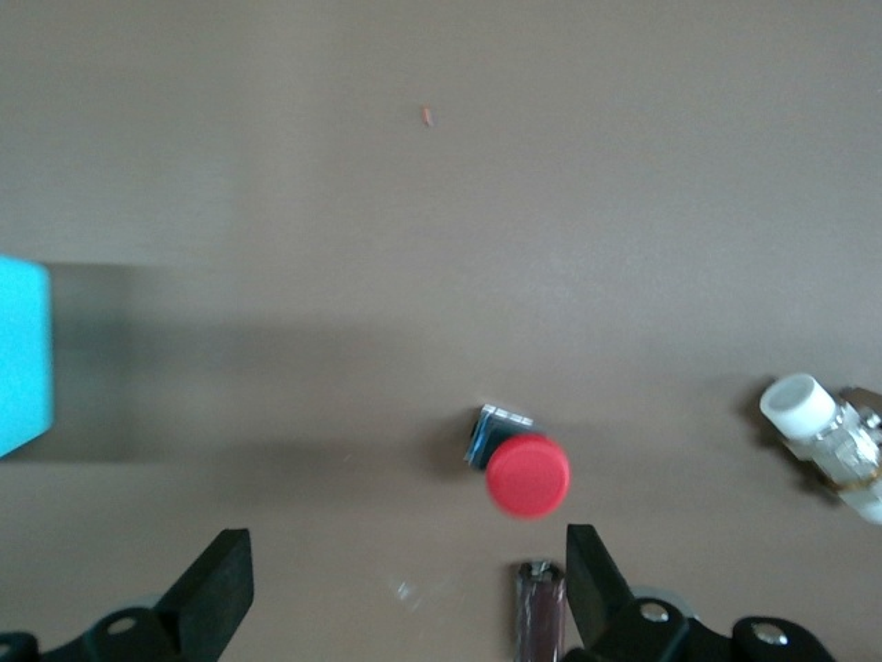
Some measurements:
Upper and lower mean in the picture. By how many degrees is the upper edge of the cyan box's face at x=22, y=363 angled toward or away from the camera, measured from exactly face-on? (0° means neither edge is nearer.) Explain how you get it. Normal (right, down, forward): (0.99, 0.03, 0.13)
Result: toward by 4°
